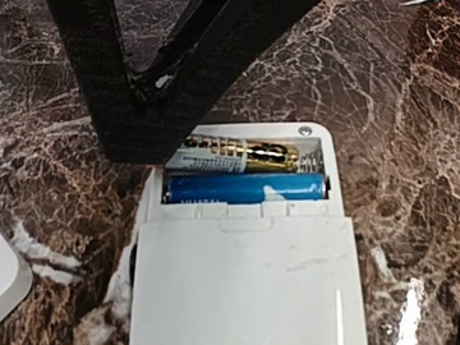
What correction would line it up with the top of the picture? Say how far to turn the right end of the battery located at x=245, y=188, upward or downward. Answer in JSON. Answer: {"turn": "down", "degrees": 2}
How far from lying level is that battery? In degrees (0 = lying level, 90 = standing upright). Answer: 1°
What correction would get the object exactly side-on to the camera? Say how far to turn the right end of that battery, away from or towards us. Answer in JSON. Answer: {"turn": "away", "degrees": 2}
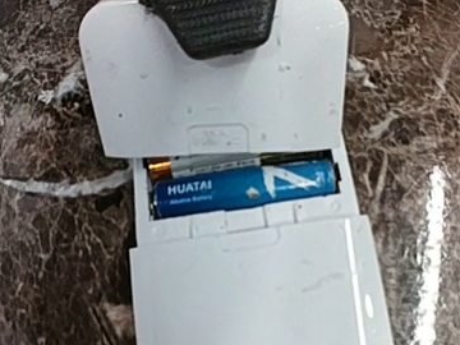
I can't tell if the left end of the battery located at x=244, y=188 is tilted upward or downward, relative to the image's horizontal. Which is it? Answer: down
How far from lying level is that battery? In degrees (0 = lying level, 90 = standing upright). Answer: 2°
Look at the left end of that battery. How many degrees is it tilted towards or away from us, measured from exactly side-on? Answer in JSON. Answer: {"direction": "away", "degrees": 4}
